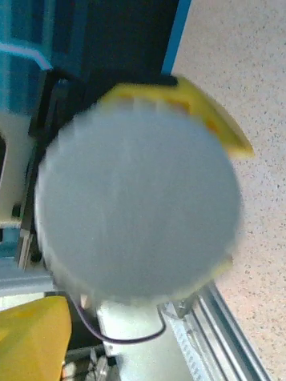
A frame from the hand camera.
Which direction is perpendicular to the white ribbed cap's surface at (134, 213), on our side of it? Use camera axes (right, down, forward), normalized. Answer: (-0.10, -0.07, -0.99)
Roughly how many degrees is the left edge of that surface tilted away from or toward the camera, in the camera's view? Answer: 7 degrees away from the camera
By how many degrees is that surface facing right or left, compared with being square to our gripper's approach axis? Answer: 1 degree right
